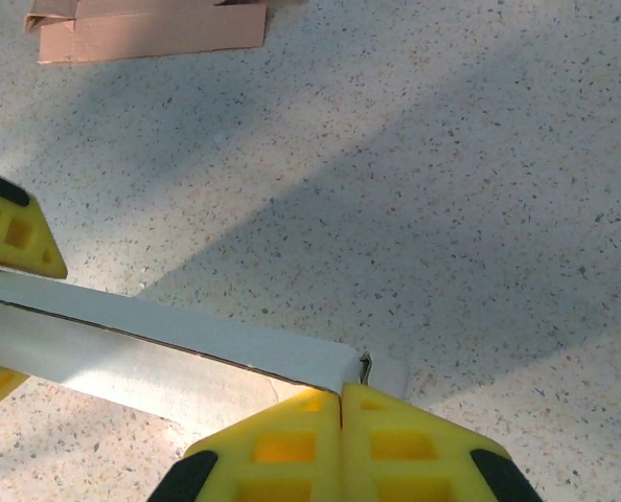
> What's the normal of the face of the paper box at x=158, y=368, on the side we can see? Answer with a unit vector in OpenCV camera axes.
(-0.43, 0.25, -0.87)
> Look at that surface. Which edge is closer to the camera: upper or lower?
The upper edge.
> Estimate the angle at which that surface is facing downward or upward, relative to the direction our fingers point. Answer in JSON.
{"direction": "up", "degrees": 10}
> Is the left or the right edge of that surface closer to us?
The right edge.
